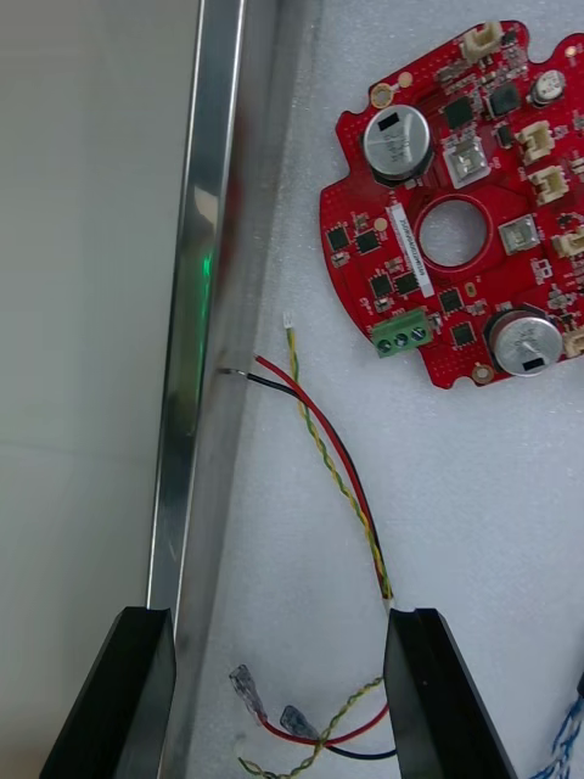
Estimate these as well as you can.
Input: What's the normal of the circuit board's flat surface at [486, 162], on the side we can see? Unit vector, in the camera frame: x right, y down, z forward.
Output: (-0.27, 0.31, -0.91)
